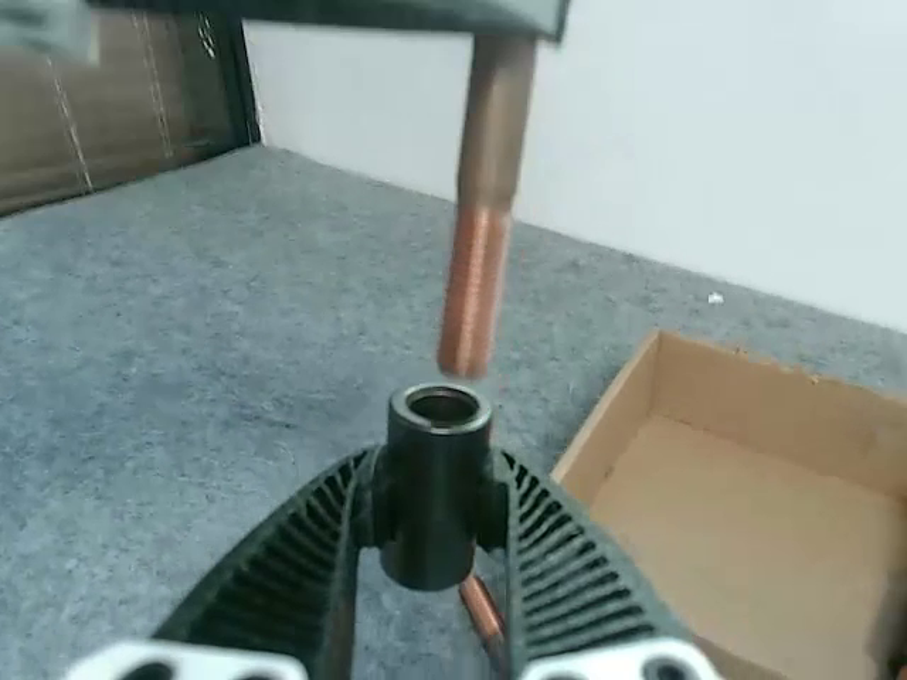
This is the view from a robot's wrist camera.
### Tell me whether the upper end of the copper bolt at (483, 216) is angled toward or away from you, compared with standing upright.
away

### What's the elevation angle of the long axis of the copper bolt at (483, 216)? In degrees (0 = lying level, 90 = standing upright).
71 degrees

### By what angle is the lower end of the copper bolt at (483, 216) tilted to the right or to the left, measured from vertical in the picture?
8 degrees left

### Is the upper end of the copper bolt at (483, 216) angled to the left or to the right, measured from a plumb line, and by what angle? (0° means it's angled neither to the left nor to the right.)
8 degrees right

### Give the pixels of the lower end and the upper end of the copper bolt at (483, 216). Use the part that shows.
(459, 377) and (509, 35)

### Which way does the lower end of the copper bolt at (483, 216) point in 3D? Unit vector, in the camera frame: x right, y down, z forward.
x=-0.13, y=0.95, z=0.28

